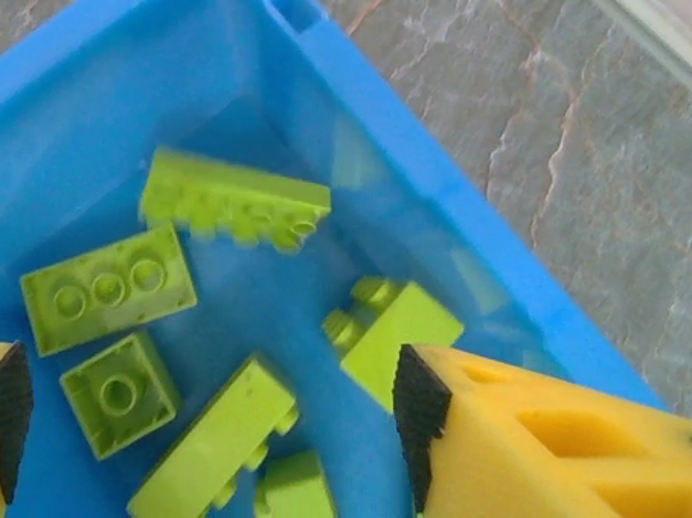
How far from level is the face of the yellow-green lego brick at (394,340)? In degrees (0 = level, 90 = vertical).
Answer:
2 deg.
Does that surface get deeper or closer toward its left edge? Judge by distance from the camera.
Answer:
Closer.
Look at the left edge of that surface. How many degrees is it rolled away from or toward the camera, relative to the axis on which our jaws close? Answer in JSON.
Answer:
{"direction": "away", "degrees": 5}
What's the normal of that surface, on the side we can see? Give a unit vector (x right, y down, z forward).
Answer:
x=0.12, y=-0.07, z=-0.99
